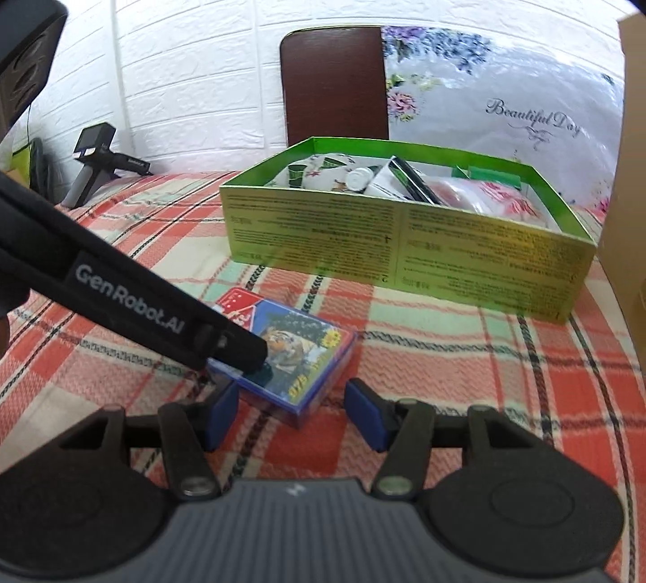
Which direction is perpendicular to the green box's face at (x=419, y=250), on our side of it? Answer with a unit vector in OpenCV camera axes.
x=-0.33, y=0.57, z=-0.75
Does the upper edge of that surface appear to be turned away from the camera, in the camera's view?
No
